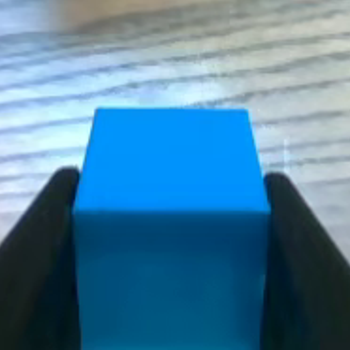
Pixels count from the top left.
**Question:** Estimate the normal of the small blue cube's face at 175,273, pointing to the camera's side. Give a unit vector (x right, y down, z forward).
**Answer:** [0.05, 0.48, -0.88]

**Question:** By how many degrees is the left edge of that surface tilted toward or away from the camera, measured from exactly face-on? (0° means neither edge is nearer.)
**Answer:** 3° toward.

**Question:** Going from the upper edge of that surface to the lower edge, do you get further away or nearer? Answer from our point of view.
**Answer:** Further away.

